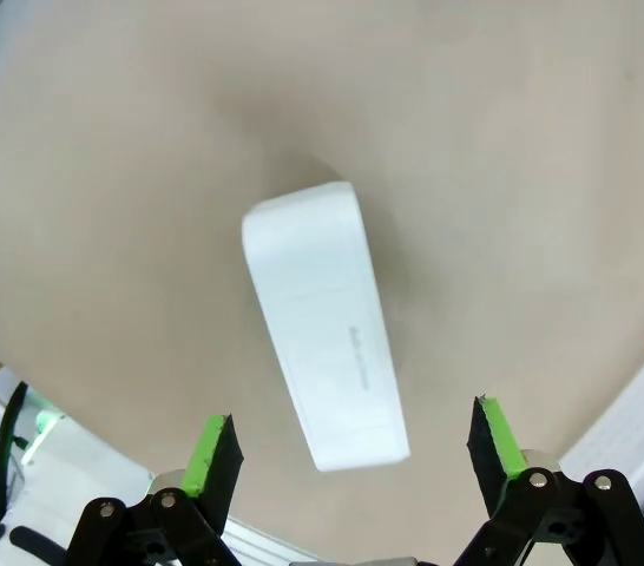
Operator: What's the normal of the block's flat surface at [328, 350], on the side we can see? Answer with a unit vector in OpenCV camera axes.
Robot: [-0.03, 0.32, -0.95]
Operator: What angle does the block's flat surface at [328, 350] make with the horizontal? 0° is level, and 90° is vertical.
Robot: 2°
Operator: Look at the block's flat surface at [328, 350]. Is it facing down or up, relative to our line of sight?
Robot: Down
